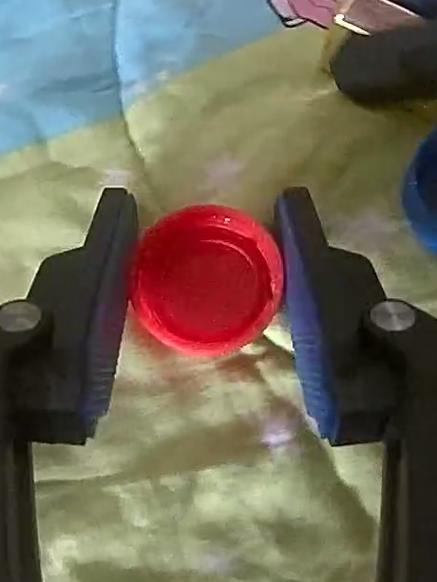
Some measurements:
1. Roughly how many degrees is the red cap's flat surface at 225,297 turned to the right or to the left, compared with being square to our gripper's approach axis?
Right by 4 deg.
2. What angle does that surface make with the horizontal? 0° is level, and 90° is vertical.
18 deg.
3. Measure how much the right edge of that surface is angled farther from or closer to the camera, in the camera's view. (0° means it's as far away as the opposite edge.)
Farther by 6 deg.
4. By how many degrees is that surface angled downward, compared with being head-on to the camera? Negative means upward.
0
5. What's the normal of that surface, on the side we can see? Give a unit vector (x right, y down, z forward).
(0.09, 0.00, -1.00)
